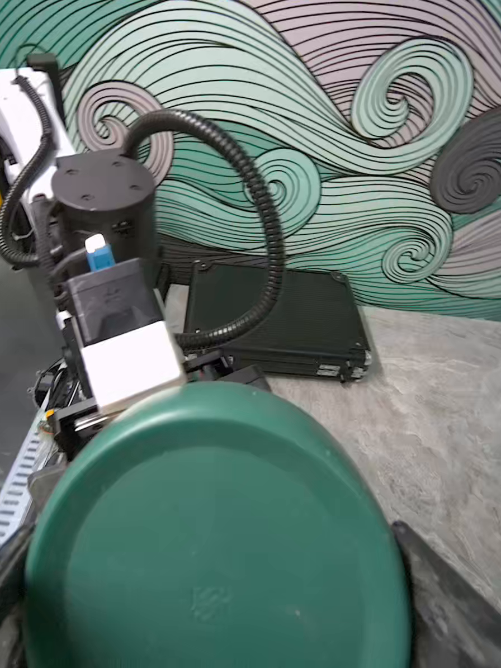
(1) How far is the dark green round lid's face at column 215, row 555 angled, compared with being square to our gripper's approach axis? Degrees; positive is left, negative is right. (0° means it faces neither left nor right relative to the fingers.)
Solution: 3
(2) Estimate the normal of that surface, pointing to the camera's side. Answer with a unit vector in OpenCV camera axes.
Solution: (0.07, 0.05, -1.00)
